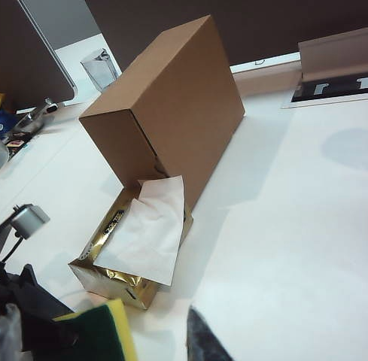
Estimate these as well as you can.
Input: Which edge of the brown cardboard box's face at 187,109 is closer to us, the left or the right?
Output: the left edge
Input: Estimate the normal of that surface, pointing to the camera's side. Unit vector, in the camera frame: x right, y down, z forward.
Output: [0.83, 0.02, -0.56]
